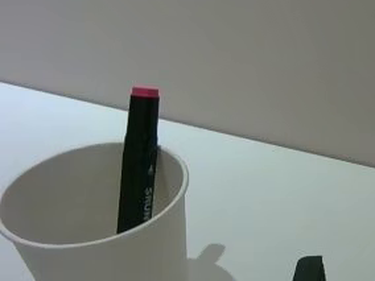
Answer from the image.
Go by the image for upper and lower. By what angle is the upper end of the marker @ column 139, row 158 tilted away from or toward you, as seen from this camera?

Toward me by 6°.

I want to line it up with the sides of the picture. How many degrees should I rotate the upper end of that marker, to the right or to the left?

Turn it to the left by 5°.

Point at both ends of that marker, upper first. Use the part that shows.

column 145, row 87 and column 132, row 232

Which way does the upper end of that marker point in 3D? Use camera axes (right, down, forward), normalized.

x=0.07, y=-1.00, z=-0.07

